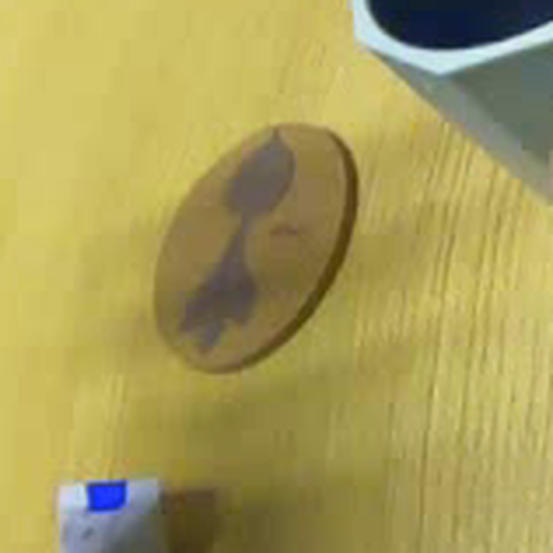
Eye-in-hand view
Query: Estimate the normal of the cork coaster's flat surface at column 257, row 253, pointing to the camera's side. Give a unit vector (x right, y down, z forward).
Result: [-0.67, -0.37, -0.64]
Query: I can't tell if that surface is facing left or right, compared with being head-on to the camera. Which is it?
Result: left
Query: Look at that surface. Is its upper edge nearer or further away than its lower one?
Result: further away
